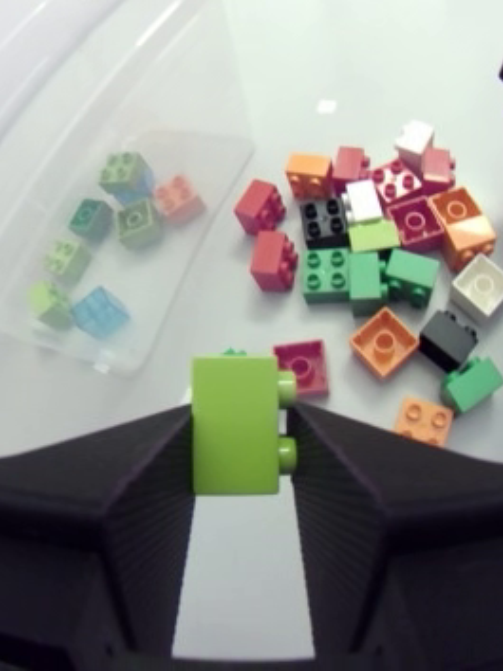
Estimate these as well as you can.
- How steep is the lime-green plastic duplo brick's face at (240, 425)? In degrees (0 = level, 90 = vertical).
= 20°
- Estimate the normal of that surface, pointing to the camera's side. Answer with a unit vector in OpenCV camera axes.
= [0.01, -0.13, -0.99]
